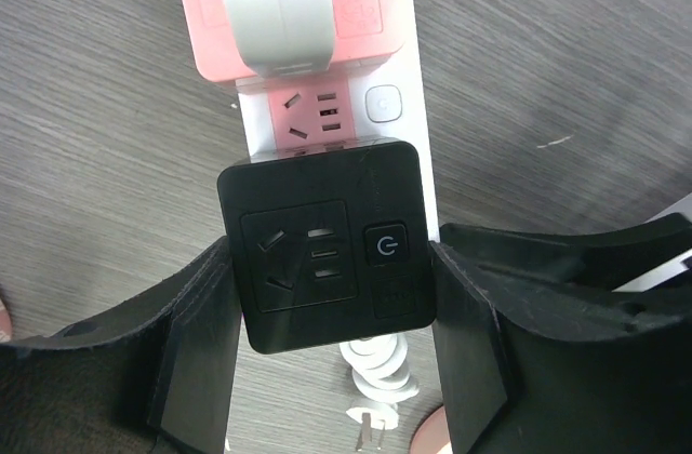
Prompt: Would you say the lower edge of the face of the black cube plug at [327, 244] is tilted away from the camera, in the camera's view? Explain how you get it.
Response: Normal (right, down, forward): [0.07, 0.21, -0.98]
Result: Yes.

